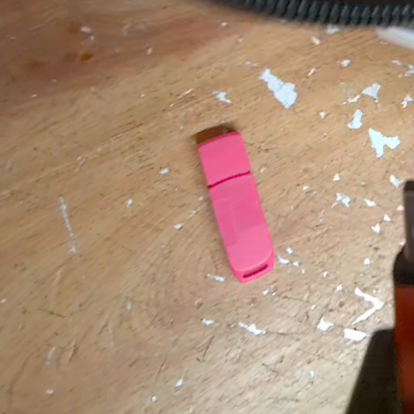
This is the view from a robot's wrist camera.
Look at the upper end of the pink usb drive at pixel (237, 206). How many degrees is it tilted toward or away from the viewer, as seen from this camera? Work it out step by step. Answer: Ends: upper (220, 135); lower (256, 278)
Axis, lower to upper (right, down, forward): x=-0.29, y=-0.95, z=-0.12
Result: Toward by 8 deg.
